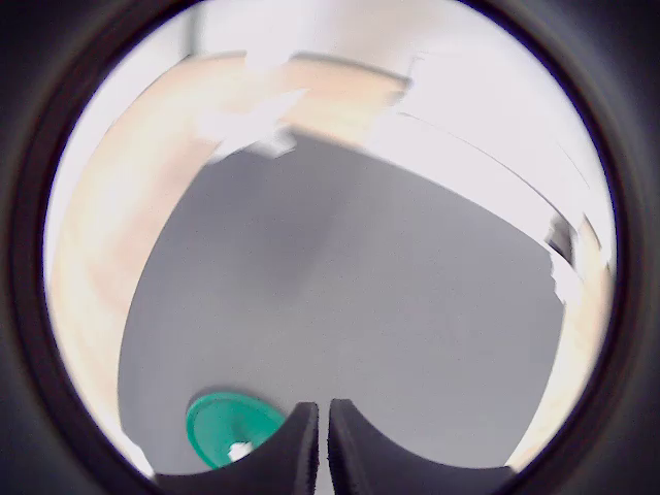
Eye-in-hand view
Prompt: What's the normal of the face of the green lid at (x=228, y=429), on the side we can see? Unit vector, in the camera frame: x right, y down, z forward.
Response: [0.05, -0.36, -0.93]

